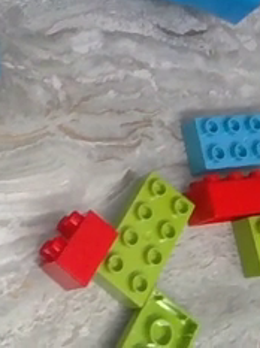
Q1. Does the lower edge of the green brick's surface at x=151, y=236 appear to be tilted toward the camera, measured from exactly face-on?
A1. Yep.

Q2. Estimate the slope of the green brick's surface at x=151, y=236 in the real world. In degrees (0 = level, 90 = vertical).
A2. 1 deg.

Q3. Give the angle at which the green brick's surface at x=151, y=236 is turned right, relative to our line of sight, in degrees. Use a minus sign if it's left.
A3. 26

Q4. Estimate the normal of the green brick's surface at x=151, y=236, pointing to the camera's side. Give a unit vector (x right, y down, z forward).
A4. [0.40, -0.22, -0.89]

